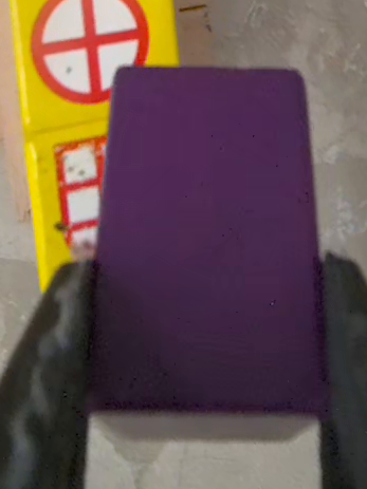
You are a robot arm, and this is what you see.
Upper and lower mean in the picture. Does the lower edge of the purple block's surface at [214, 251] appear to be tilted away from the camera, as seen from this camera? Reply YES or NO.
NO
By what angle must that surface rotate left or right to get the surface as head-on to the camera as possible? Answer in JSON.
{"turn": "left", "degrees": 4}
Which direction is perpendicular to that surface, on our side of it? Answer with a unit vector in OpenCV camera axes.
[0.03, -0.20, -0.98]
